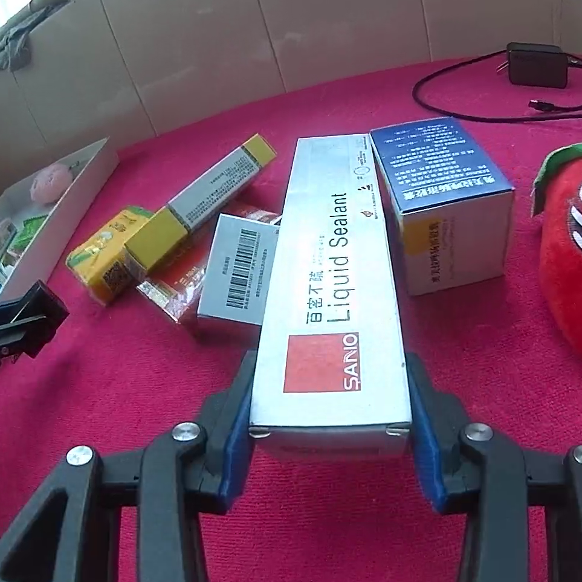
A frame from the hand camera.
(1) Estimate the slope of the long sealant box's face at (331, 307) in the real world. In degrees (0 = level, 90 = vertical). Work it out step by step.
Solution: Normal (right, down, forward): (-0.17, -0.66, -0.73)
Up: (-0.30, -0.64, -0.71)
Result: 8 degrees
